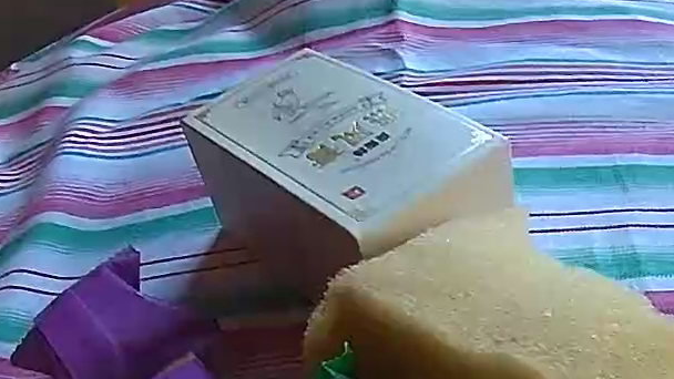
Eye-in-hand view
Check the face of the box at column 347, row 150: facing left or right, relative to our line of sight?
left

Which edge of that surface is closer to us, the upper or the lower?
lower

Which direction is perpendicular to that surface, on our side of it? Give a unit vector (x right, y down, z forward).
[-0.23, -0.75, -0.62]

